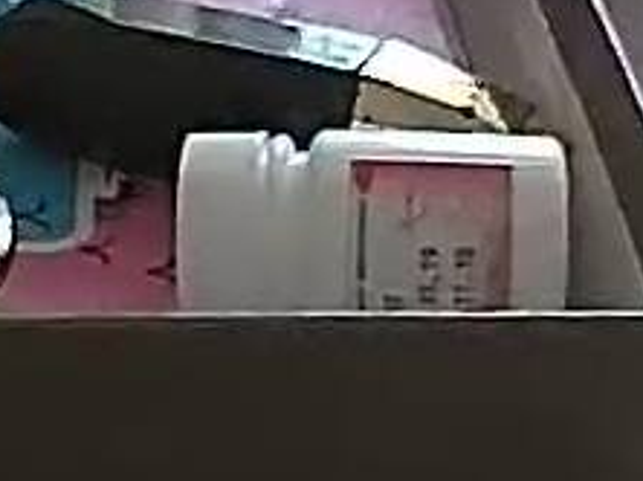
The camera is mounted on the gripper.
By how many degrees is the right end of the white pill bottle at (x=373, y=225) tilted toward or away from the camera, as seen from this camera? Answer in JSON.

{"direction": "toward", "degrees": 2}

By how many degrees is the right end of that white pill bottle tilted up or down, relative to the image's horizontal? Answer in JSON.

{"direction": "none", "degrees": 0}

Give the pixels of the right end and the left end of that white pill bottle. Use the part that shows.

(x=570, y=226) and (x=176, y=227)

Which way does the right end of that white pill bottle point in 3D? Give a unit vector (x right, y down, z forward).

[1.00, -0.01, -0.06]

